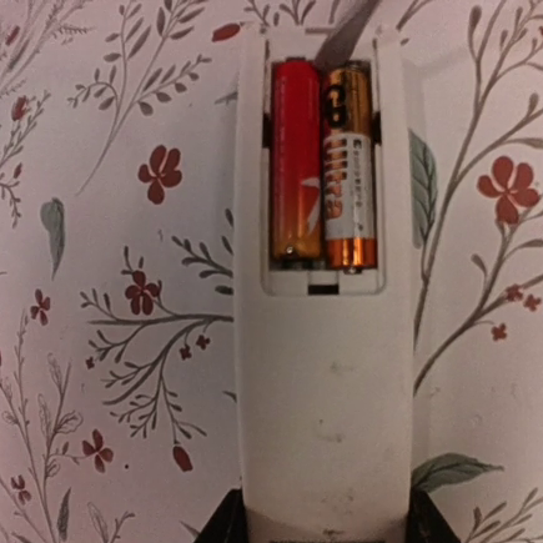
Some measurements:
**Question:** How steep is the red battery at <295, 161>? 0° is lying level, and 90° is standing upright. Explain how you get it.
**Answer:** Ends: upper <298, 60>; lower <294, 261>
Axis, lower to upper (right, down, forward): (0.01, -1.00, 0.04)
Up: (-0.37, -0.05, -0.93)
Result: 1 degree

